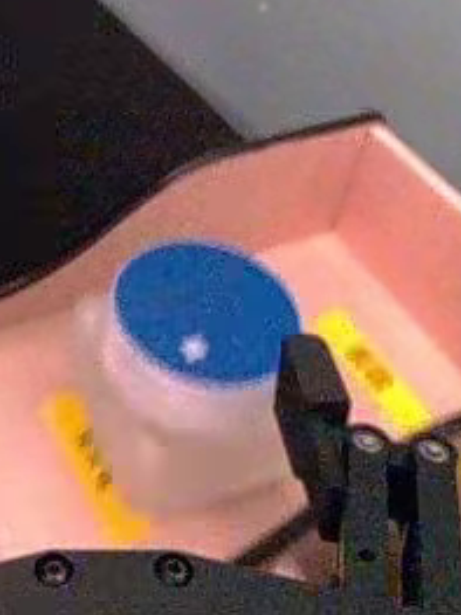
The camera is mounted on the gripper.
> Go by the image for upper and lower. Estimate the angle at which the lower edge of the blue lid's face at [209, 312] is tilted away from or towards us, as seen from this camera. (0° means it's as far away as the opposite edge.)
43 deg towards
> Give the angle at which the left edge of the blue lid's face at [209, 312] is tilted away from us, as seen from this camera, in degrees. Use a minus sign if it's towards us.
-12
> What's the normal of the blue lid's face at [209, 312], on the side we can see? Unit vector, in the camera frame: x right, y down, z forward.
(0.16, -0.68, -0.72)
